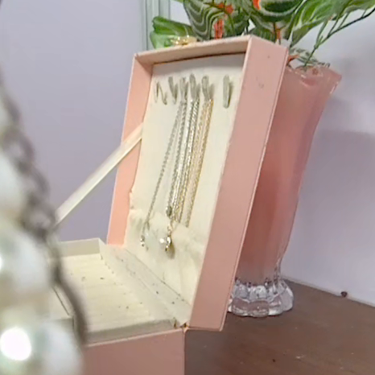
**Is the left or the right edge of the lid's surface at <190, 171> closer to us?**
The right edge

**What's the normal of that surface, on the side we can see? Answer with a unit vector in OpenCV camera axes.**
x=-0.89, y=-0.21, z=-0.41

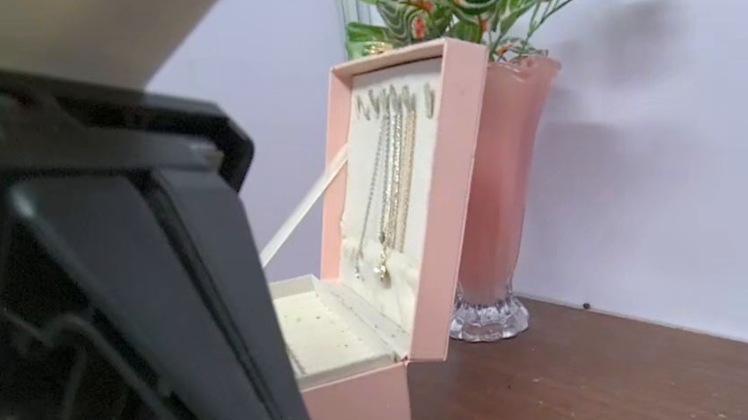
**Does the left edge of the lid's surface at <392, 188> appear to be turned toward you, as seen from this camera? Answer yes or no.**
No

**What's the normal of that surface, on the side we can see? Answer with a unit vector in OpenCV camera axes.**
x=-0.93, y=-0.11, z=-0.35

